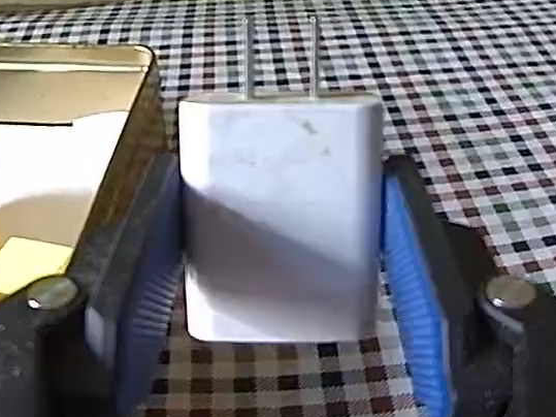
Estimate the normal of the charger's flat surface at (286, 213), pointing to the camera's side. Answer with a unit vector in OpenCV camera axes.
(-0.04, 0.32, -0.95)
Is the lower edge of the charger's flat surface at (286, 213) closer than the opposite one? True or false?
False.
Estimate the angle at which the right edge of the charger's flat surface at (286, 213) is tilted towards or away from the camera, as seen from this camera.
2° towards.
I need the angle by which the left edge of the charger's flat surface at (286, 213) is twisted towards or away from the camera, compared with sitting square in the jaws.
3° away.
